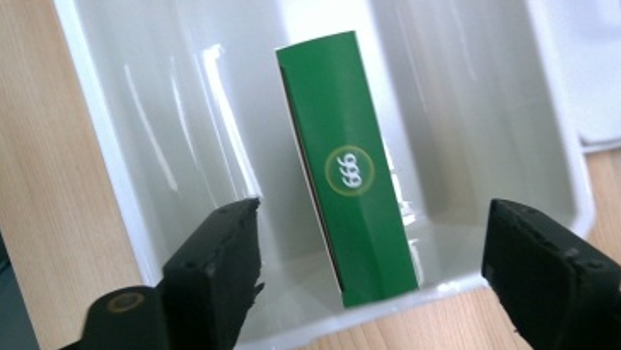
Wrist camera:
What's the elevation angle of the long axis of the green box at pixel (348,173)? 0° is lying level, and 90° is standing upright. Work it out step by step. Ends: upper (311,40); lower (384,299)
Axis, lower to upper (right, down, forward): (-0.27, -0.96, 0.03)
Up: (-0.03, -0.04, -1.00)
Result: 1 degree
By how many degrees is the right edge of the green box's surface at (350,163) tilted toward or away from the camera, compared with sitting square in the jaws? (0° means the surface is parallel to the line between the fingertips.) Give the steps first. Normal (right, down, forward): (-0.06, -0.01, -1.00)
Line between the fingertips: (1.00, 0.00, -0.08)
Result: away by 1 degree
